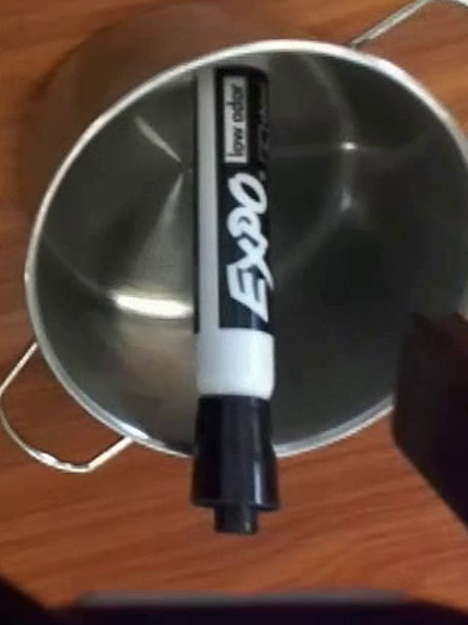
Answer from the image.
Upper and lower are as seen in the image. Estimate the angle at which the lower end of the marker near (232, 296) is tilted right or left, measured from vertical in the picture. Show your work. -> Ends: lower (234, 531); upper (230, 66)
Result: 0 degrees
